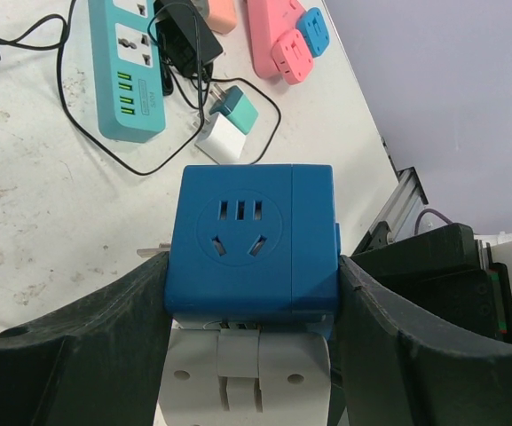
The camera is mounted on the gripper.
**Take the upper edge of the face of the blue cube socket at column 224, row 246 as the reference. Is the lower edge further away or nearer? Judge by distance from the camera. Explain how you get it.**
Normal (right, down, forward): (-0.06, -0.49, -0.87)
Result: nearer

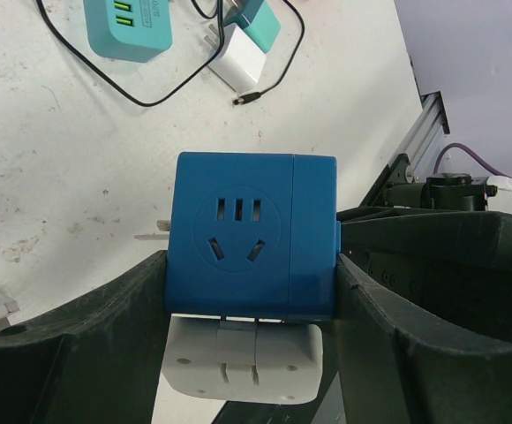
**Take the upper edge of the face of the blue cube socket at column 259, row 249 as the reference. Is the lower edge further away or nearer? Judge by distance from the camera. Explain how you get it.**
Normal (right, down, forward): (-0.07, -0.31, -0.95)
Result: nearer

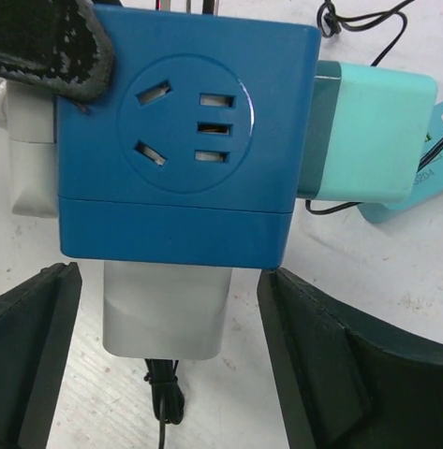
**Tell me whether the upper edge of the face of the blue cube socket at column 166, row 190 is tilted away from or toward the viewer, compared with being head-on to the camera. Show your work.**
Normal (right, down, forward): (0.12, 0.30, -0.95)
Result: toward

